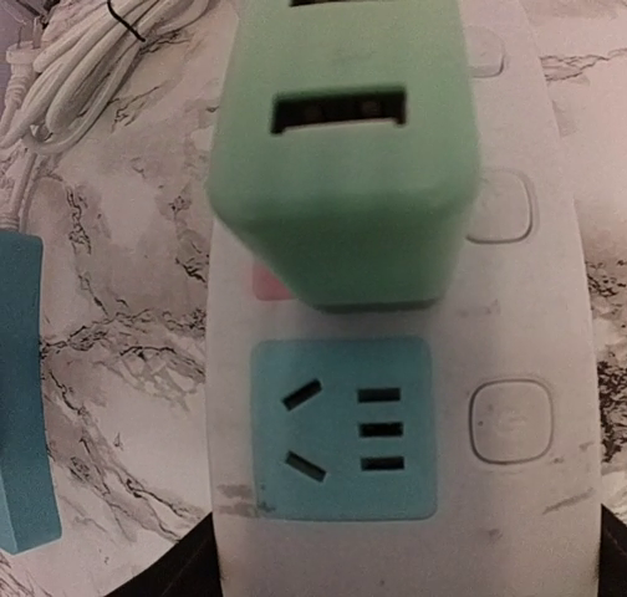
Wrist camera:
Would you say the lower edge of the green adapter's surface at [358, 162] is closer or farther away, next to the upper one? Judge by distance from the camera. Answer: Closer.
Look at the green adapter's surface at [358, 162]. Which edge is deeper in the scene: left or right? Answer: Left.
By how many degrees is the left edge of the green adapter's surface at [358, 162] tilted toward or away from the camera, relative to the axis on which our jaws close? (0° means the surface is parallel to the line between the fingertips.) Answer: 2° away.
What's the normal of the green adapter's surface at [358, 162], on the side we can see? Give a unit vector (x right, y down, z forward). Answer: [-0.26, -0.20, -0.94]
